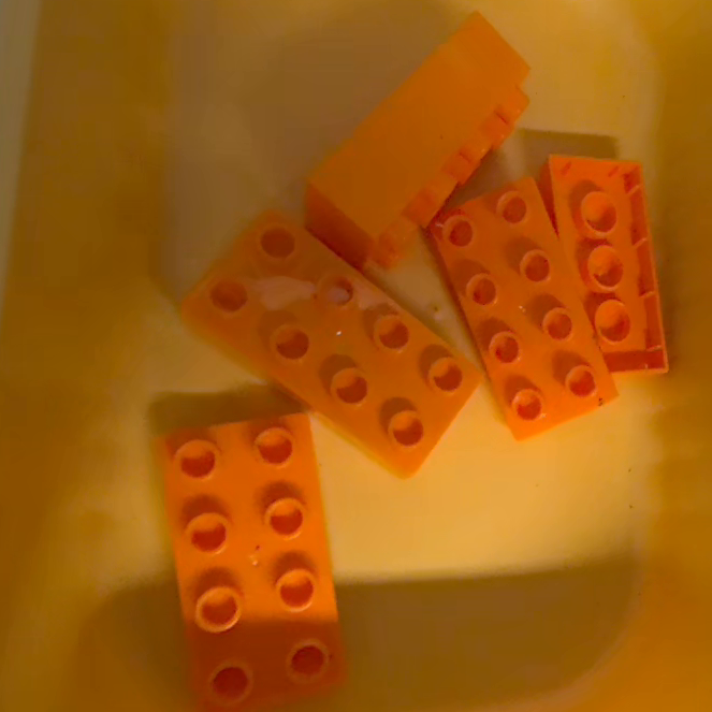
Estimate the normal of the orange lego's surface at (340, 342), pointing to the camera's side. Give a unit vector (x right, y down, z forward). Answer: x=0.04, y=-0.12, z=-0.99
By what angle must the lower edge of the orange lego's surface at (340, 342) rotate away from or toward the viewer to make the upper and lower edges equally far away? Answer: Turn it 8° away from the viewer
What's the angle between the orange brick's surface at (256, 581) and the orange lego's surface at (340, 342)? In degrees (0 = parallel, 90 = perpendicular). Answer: 4°
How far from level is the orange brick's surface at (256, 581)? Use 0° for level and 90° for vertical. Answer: 2°
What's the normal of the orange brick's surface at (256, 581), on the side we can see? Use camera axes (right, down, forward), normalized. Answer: x=0.02, y=-0.18, z=-0.98
